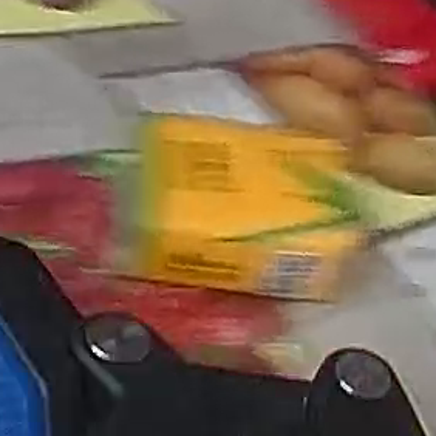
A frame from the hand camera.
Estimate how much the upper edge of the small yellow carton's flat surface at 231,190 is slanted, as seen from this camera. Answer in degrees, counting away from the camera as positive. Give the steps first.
Normal (right, down, forward): [0.25, -0.70, -0.67]
Result: 48

